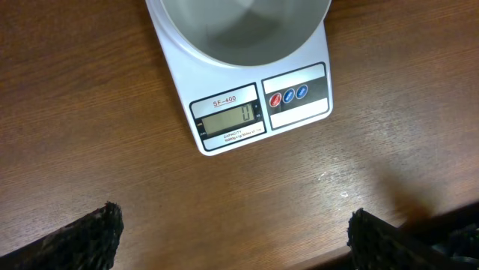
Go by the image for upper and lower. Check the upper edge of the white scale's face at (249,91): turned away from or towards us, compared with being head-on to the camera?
Towards us

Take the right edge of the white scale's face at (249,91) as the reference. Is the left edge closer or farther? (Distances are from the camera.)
Closer

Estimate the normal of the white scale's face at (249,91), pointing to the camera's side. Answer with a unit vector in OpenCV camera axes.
x=0.20, y=0.35, z=-0.92

